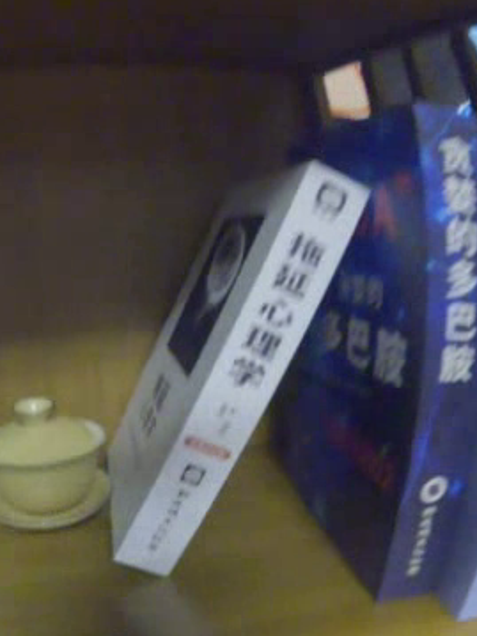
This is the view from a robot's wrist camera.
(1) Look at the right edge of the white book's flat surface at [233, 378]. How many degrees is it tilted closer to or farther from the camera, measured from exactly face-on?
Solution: Farther from the camera by 11 deg.
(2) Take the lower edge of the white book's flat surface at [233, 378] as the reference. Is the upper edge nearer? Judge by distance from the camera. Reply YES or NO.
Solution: YES
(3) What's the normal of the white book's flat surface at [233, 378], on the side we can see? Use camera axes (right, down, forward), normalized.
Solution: [0.20, 0.08, -0.98]
